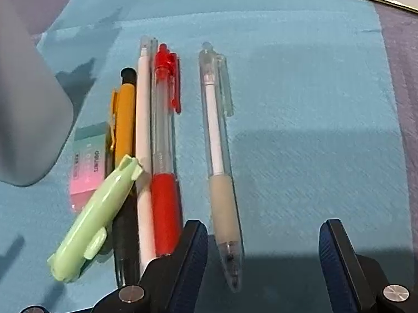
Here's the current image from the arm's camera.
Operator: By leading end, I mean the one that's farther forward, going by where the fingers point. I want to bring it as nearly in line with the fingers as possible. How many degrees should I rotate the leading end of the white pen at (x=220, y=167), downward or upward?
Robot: turn it 42° downward
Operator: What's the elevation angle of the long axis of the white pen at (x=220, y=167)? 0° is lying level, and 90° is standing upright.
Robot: 1°
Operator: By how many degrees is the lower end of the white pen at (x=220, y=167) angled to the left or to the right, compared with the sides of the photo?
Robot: 5° to the right
